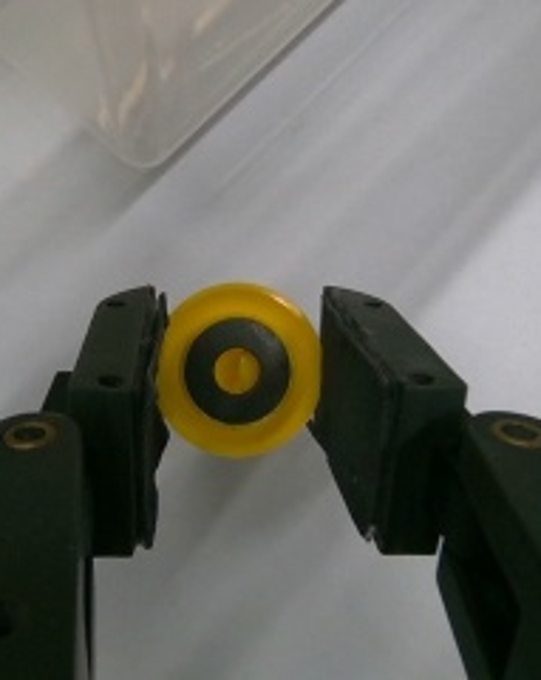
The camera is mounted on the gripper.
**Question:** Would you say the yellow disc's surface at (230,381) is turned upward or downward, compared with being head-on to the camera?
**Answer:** downward

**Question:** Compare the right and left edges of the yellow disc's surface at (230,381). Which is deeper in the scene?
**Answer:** the left edge

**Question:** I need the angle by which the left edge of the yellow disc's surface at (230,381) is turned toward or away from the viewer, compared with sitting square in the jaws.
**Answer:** 15 degrees away from the viewer

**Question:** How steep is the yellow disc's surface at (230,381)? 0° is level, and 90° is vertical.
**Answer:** 31 degrees

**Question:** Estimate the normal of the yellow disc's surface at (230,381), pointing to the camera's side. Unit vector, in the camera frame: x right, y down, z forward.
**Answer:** [-0.15, 0.22, -0.96]

